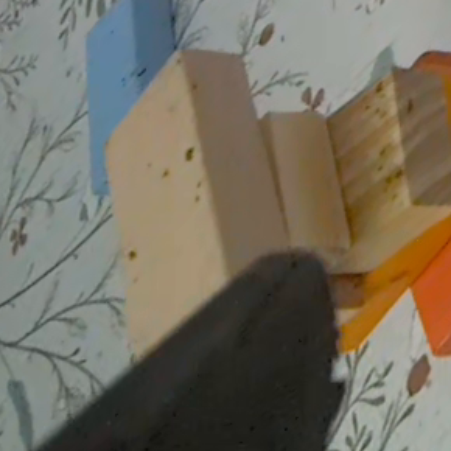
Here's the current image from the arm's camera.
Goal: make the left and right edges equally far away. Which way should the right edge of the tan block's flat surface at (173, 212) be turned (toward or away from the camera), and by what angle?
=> Turn it away from the camera by 60 degrees.
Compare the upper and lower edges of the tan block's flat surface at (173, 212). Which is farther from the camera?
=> The upper edge.
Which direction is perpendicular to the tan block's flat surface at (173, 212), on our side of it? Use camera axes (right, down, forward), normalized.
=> x=-0.85, y=-0.08, z=-0.52
